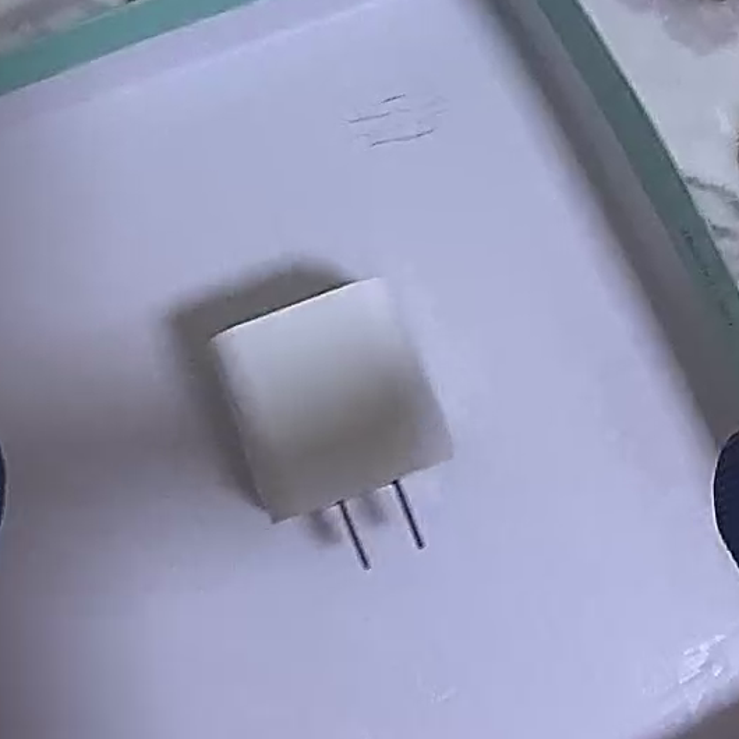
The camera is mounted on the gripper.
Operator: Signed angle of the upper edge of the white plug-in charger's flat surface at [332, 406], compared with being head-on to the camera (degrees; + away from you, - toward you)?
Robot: 8
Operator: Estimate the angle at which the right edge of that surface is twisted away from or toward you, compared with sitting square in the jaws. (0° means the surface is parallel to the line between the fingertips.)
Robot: Away from me by 1 degree.
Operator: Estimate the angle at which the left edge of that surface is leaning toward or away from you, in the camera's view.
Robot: 0 degrees.
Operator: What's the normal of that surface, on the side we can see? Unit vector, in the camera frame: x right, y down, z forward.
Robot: x=0.03, y=-0.18, z=-0.98
